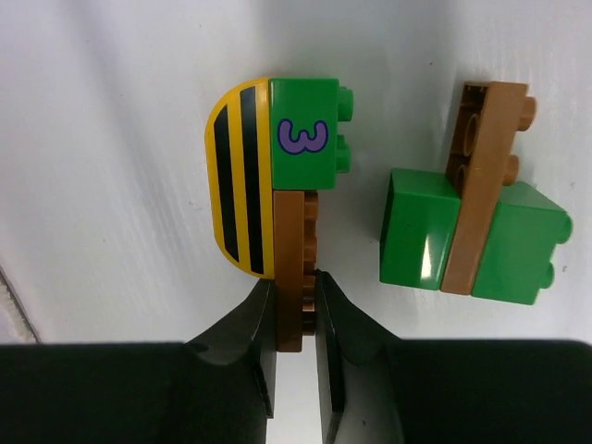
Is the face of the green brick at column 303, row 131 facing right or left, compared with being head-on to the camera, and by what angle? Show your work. Normal (right, down, forward): (0.01, 0.36, -0.93)
Result: 2 degrees right
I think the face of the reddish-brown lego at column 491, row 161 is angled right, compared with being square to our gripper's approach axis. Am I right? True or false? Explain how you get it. Normal (right, down, forward): (-0.25, 0.29, -0.92)
Fingers: (0.00, -0.75, 0.67)
Result: false
